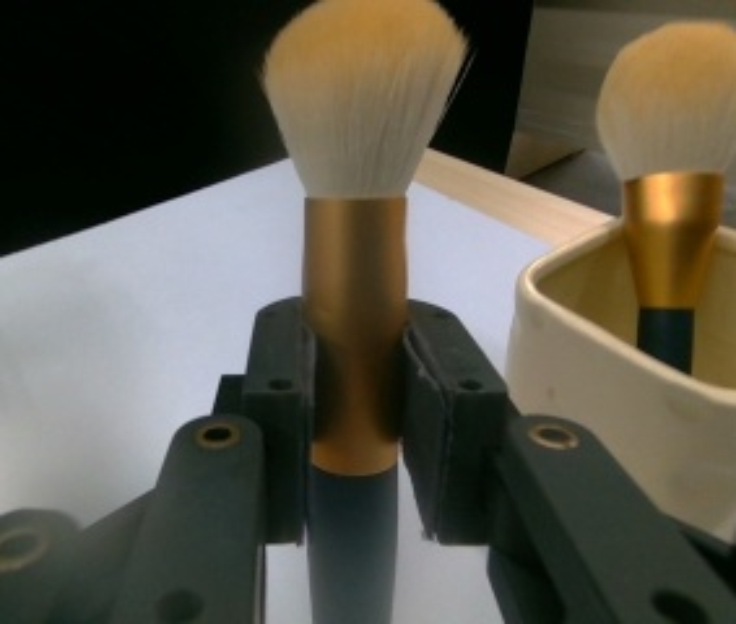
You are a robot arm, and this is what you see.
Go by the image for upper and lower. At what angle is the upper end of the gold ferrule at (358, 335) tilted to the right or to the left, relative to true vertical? 4 degrees right.
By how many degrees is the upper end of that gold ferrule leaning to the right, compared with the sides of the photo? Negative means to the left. -1
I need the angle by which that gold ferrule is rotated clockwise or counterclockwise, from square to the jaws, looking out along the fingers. 3 degrees CCW.
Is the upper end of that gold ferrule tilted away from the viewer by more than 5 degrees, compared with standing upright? Yes.
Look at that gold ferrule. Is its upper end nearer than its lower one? Yes.
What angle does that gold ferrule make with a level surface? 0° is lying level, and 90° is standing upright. 73 degrees.
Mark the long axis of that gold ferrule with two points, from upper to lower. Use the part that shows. (356, 198) and (359, 475)
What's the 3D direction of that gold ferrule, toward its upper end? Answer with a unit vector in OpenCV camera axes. (0.00, -0.94, -0.35)
